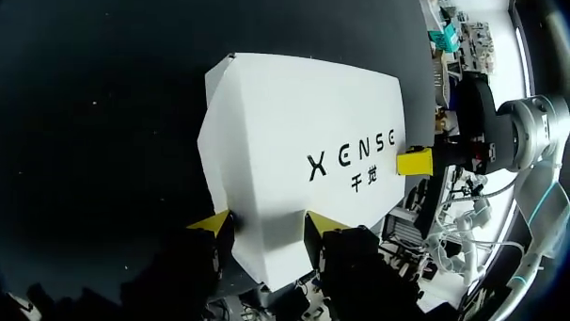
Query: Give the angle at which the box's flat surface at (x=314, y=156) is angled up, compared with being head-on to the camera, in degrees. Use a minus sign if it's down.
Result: -9
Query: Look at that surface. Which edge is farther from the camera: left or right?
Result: right
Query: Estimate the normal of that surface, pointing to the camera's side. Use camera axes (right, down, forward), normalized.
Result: [0.62, 0.13, -0.78]
